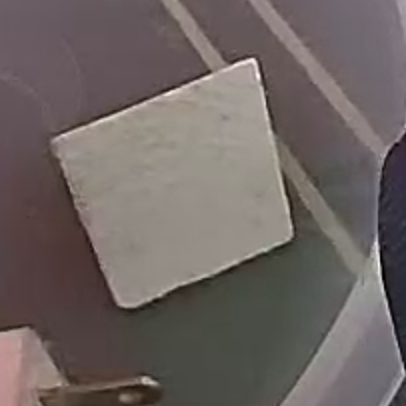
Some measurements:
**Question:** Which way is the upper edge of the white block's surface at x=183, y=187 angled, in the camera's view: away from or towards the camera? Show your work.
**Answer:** Normal (right, down, forward): x=0.31, y=0.67, z=-0.67
Result: towards the camera

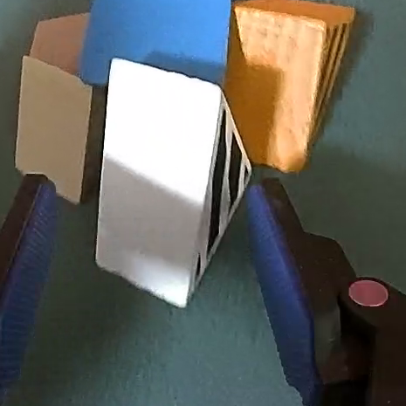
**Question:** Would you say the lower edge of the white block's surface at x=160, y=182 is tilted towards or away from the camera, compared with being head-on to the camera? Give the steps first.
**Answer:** Normal (right, down, forward): x=-0.46, y=0.35, z=-0.82
Result: away from the camera

